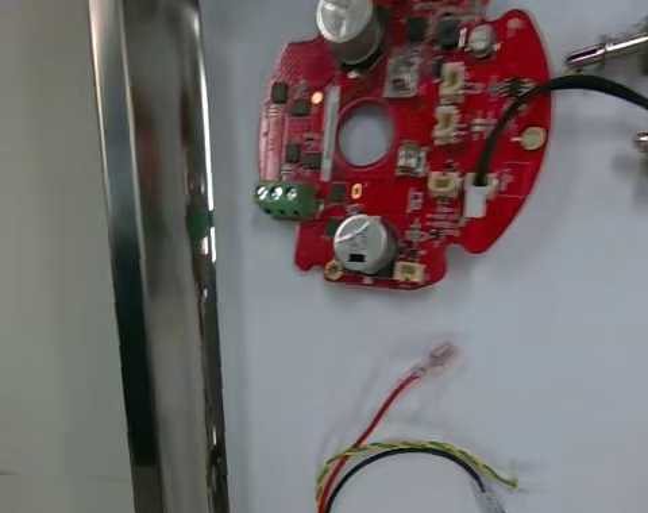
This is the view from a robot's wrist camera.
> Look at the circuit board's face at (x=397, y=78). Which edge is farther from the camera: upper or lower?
Upper
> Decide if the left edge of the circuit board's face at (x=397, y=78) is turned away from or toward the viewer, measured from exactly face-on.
Away
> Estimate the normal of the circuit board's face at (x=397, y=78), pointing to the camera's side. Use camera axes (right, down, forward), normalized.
x=-0.33, y=-0.11, z=-0.94
